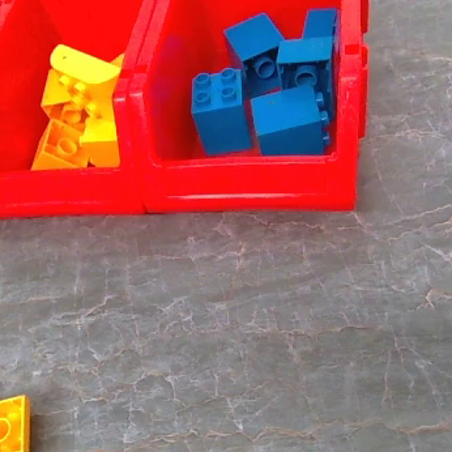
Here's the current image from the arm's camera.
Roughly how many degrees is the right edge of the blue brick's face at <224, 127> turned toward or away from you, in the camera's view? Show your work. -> Normal (right, down, forward): (-0.07, 0.74, -0.67)
Result: 5° toward.
